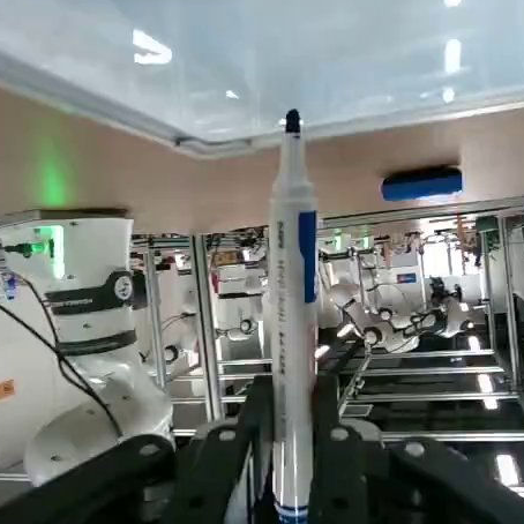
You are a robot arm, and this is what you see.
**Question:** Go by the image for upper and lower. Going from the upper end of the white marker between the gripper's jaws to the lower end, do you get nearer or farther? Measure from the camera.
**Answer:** farther

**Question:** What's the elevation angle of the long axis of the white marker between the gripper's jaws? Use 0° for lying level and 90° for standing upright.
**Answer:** 84 degrees

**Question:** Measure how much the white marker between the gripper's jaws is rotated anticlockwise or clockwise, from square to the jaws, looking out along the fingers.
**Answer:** 0 degrees

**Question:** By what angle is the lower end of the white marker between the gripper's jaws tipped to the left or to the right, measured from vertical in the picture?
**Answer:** 0 degrees

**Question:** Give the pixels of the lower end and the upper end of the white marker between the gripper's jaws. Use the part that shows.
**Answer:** x=295, y=522 and x=291, y=110

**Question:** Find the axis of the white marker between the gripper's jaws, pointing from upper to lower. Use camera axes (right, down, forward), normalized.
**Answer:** [0.01, 1.00, 0.09]

